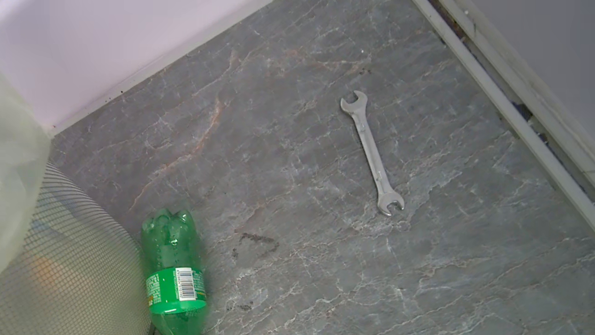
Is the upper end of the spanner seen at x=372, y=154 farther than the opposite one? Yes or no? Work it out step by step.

Ends: upper x=350, y=93; lower x=393, y=214
Axis, lower to upper (right, down, forward): (-0.26, -0.83, 0.50)
Result: Yes

